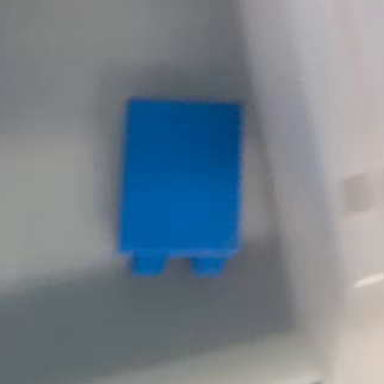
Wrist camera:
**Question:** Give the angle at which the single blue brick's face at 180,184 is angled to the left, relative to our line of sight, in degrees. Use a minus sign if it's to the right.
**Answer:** 0

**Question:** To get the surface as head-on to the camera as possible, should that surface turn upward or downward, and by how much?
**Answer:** Turn it 2 degrees downward.

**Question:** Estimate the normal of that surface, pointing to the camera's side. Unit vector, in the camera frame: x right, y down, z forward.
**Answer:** x=0.02, y=-0.02, z=-1.00

